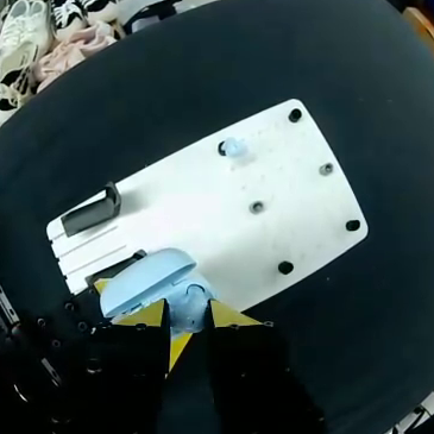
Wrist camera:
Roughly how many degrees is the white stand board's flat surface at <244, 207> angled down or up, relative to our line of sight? up by 6°
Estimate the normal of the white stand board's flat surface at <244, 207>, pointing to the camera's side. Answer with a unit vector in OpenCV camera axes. (0.01, -0.06, -1.00)
